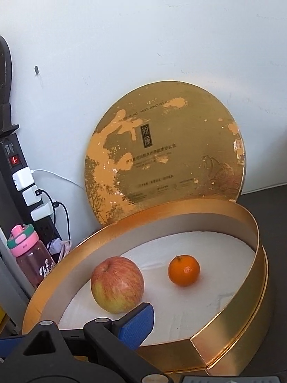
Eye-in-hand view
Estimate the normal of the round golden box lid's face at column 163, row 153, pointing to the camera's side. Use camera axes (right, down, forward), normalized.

x=-0.47, y=0.03, z=-0.88

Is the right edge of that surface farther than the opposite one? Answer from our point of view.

No

